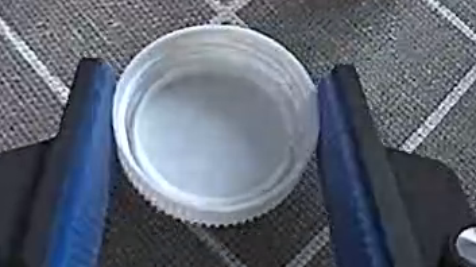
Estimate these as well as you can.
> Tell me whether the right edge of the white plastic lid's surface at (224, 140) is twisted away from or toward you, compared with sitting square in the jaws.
Away
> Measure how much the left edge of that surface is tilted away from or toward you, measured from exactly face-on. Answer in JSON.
{"direction": "toward", "degrees": 12}
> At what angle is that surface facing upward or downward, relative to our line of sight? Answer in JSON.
{"direction": "up", "degrees": 14}
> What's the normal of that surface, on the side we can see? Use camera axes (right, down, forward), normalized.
(0.21, -0.24, -0.95)
